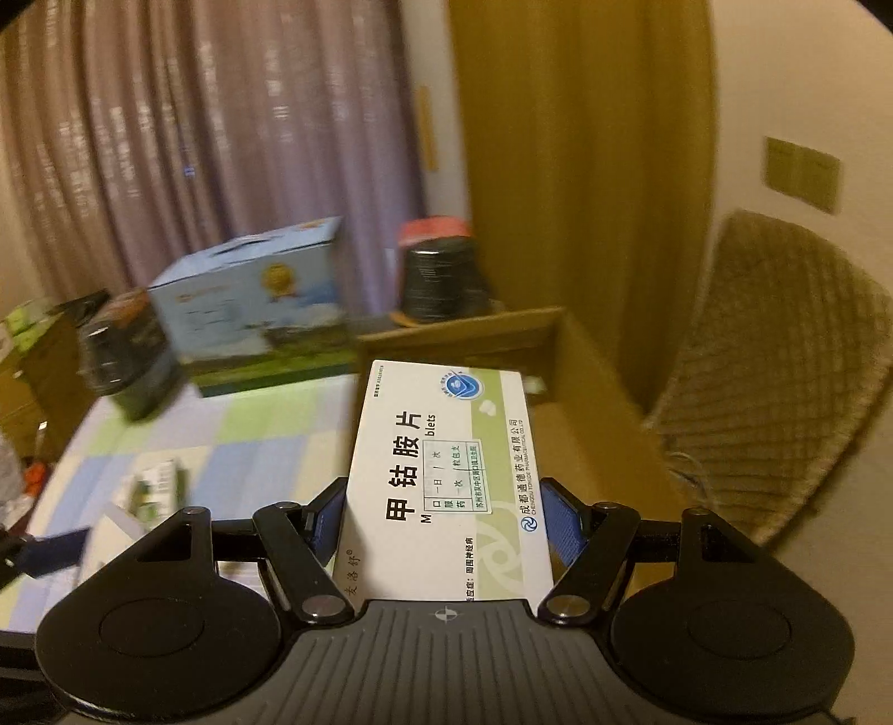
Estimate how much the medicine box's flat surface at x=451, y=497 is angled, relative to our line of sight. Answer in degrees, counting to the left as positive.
-7
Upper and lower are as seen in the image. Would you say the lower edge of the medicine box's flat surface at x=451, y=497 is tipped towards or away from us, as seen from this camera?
towards us
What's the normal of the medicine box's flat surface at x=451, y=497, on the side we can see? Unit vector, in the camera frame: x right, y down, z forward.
[0.09, -0.76, -0.64]
